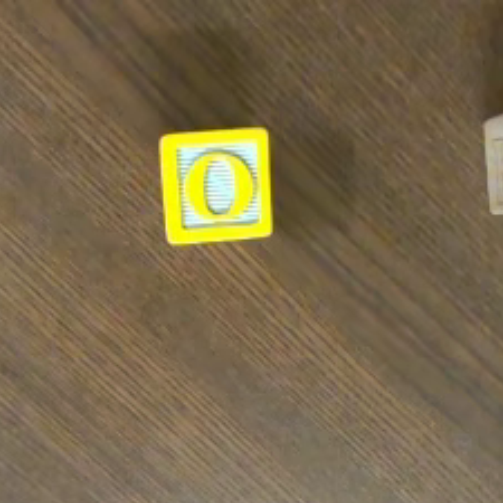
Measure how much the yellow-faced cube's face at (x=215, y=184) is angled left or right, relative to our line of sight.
3 degrees right

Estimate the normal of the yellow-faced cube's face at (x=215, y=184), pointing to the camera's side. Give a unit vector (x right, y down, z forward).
x=0.10, y=0.04, z=-0.99

